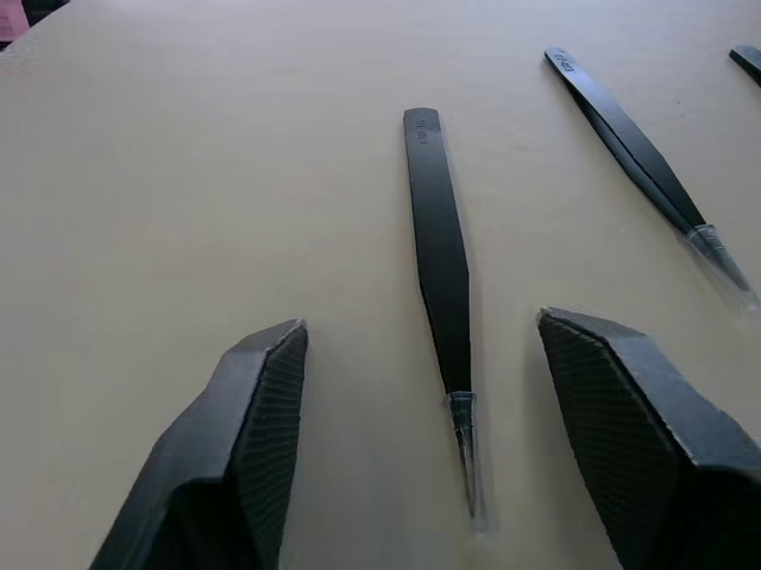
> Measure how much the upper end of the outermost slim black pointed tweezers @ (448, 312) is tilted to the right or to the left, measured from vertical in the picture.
to the left by 8 deg
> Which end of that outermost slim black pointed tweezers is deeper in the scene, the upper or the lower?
the upper end
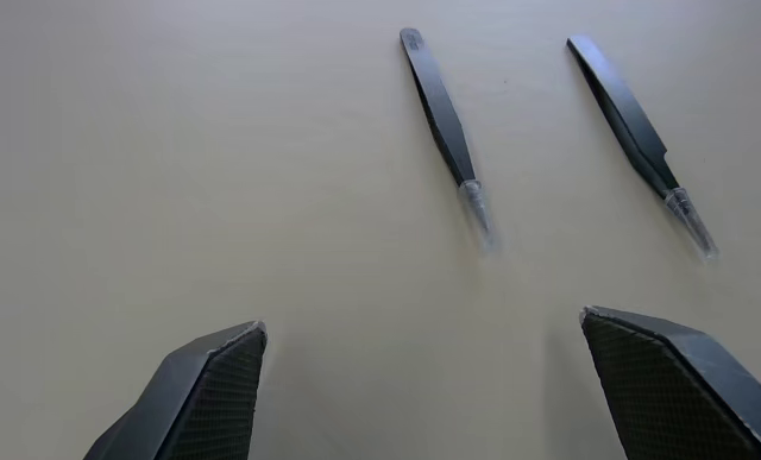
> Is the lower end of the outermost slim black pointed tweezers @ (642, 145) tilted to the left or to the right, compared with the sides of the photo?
to the right
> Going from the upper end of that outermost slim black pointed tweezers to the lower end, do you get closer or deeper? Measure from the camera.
closer
